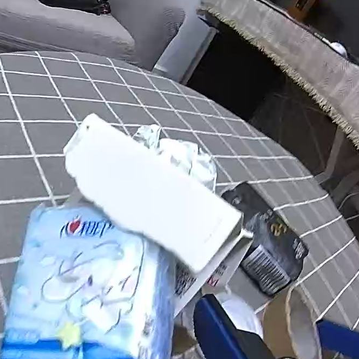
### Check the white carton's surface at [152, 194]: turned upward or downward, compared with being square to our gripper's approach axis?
upward

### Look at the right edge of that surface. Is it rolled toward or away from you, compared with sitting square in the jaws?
toward me

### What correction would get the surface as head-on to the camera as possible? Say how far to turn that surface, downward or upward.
turn it downward by 20°

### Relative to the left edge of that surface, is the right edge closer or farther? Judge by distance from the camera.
closer

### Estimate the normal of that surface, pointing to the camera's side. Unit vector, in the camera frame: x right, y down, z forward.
x=-0.21, y=-0.36, z=-0.91

